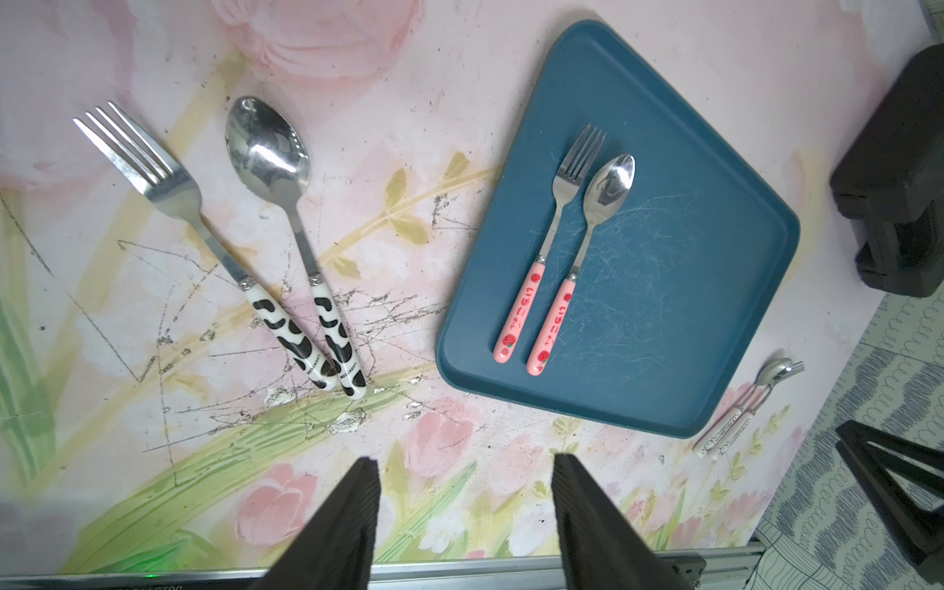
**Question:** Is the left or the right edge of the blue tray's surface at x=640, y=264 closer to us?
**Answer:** Left

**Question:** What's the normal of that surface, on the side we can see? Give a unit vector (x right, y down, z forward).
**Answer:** [0.36, 0.29, -0.89]

